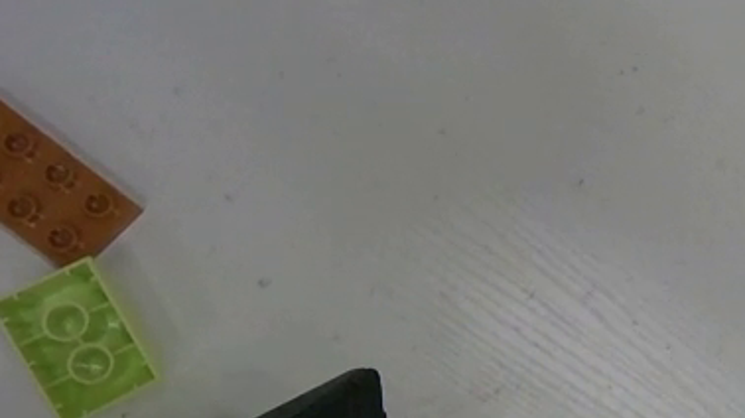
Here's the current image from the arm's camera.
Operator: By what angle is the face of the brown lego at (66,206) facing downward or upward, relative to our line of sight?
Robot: 12 degrees up.
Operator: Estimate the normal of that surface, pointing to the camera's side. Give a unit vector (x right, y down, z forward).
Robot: x=-0.02, y=-0.20, z=-0.98
